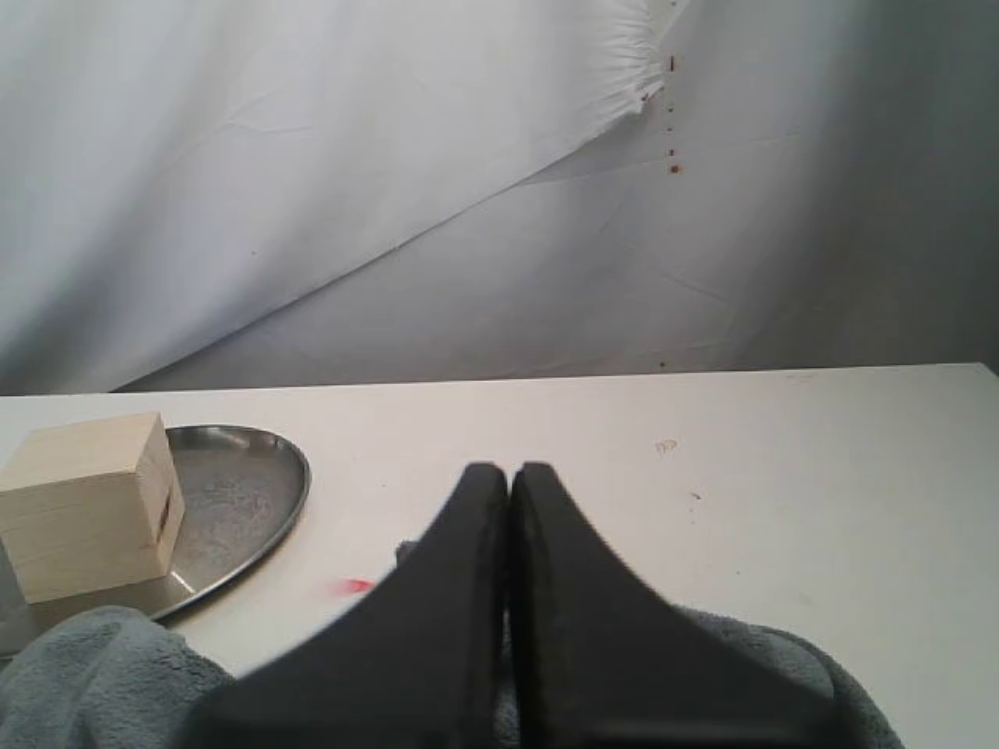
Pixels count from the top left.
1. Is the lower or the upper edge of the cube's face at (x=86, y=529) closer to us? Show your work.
Normal (right, down, forward): [0.22, 0.39, -0.90]
Result: upper
